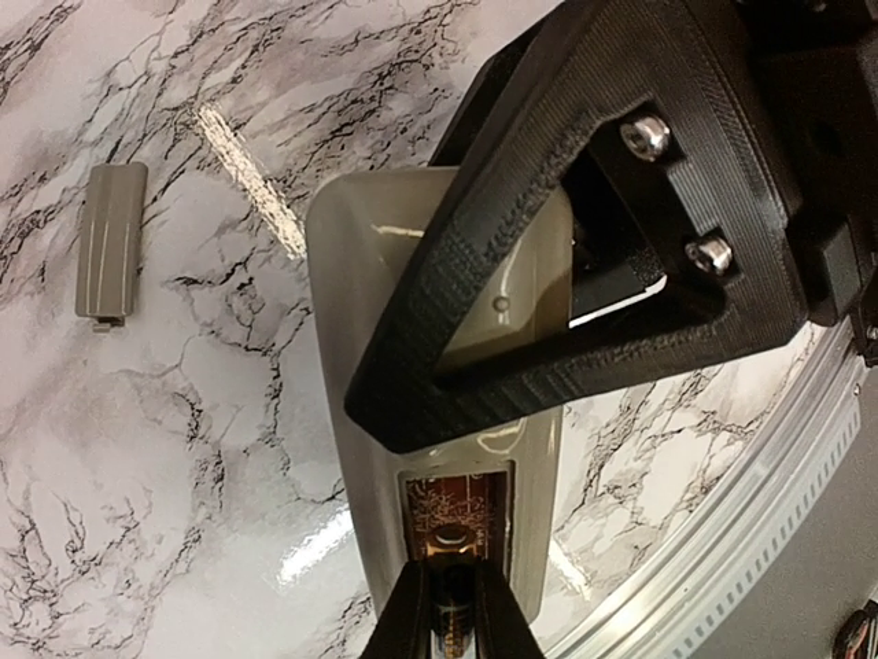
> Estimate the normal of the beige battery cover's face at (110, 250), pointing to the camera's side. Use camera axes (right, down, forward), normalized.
x=0.31, y=-0.05, z=-0.95
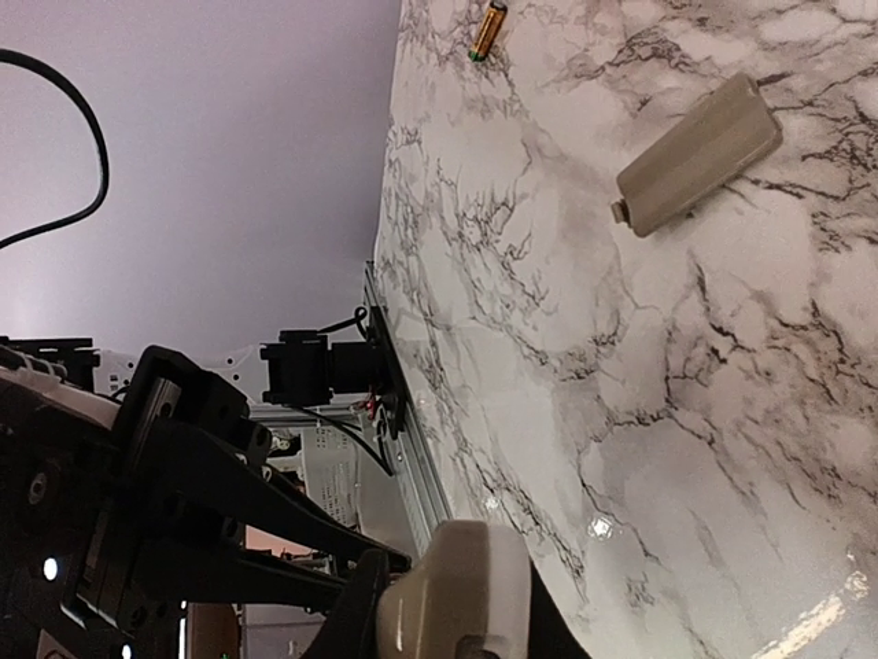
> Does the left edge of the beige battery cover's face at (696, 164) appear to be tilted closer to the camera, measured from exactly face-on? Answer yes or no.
No
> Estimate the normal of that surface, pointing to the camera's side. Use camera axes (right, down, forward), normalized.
x=-0.91, y=-0.02, z=-0.42
